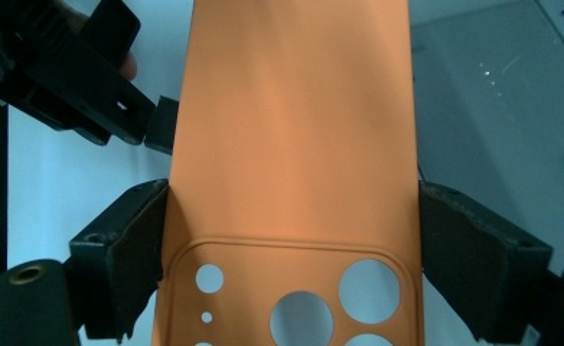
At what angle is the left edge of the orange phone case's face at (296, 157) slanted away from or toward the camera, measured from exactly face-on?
toward by 5 degrees

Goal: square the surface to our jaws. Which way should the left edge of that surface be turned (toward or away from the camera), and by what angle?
turn it toward the camera by 3 degrees

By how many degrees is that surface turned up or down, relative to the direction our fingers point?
up by 31 degrees

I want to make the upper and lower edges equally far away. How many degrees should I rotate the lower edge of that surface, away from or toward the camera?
turn it away from the camera by 16 degrees

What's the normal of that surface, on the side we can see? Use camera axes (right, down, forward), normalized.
(0.04, -0.23, -0.97)

